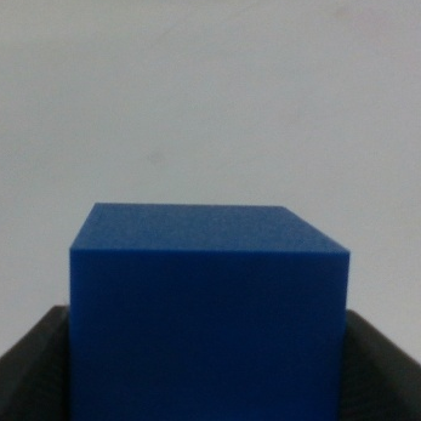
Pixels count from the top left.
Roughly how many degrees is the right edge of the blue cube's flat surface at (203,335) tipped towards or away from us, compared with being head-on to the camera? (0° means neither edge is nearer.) Away by 6 deg
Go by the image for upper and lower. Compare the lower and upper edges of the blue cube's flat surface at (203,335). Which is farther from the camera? Lower
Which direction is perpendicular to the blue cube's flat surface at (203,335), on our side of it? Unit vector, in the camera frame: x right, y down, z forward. [0.11, 0.14, -0.98]
